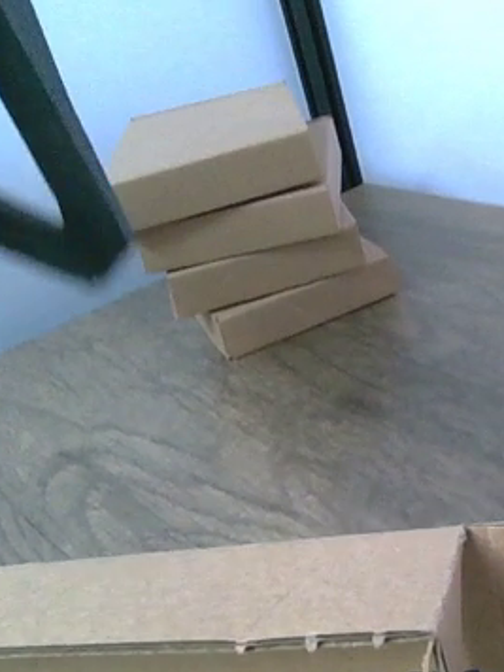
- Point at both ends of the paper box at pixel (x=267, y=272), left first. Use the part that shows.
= (x=169, y=297) and (x=362, y=248)
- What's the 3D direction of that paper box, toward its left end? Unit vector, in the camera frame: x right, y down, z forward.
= x=-0.96, y=0.27, z=0.05
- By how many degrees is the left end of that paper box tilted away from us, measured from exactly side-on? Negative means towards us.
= 0
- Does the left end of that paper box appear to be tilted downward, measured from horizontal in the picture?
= Yes
